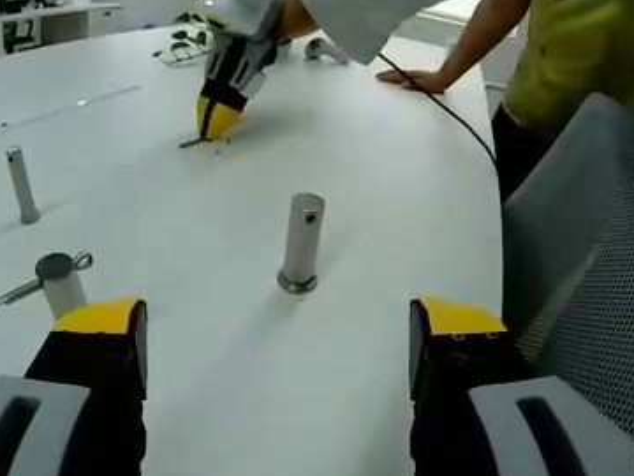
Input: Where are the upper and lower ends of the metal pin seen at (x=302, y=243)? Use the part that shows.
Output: (x=310, y=193) and (x=293, y=293)
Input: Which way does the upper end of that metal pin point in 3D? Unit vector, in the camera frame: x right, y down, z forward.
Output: x=0.14, y=-0.78, z=-0.61
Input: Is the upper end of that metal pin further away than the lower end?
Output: No
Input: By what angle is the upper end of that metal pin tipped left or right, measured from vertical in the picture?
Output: Right by 9 deg
